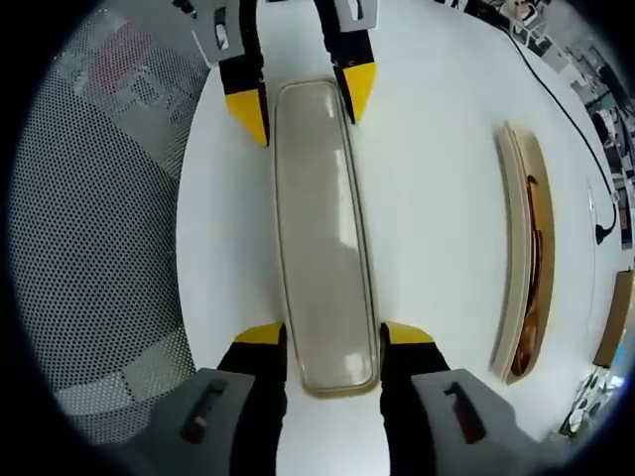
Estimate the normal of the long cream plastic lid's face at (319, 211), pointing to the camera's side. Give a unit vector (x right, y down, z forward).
[-0.06, -0.09, -0.99]

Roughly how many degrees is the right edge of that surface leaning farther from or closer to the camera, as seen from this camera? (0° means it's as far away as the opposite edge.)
closer to the camera by 3 degrees

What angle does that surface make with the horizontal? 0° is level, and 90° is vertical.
0 degrees

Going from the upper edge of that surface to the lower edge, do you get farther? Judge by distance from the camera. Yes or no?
no

